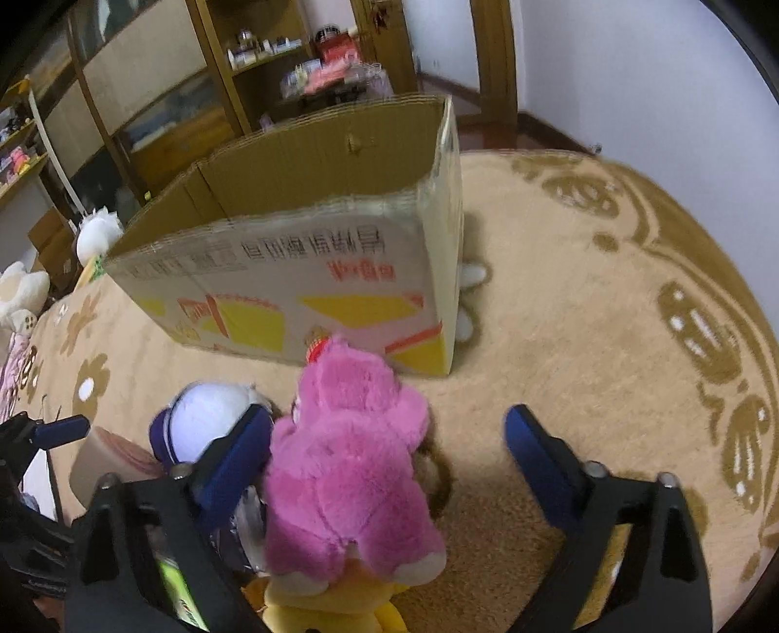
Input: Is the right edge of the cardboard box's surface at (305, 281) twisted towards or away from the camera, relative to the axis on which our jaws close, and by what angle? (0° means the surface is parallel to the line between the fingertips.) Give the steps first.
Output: Normal (right, down, forward): [-0.19, 0.82, -0.55]
Line between the fingertips: [1.00, 0.00, 0.00]
Result: towards by 11°
